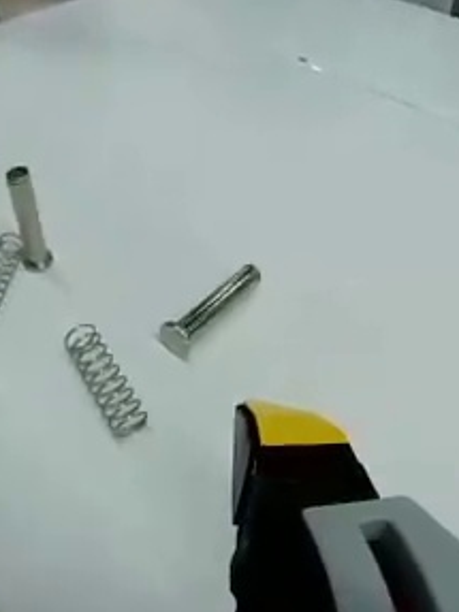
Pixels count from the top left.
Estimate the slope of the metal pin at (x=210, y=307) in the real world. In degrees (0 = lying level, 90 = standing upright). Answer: 1°
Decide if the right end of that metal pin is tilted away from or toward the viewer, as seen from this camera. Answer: away
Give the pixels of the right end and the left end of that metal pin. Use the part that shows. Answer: (x=255, y=267) and (x=164, y=346)
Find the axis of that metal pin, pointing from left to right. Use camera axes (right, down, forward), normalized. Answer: x=0.60, y=-0.54, z=0.59
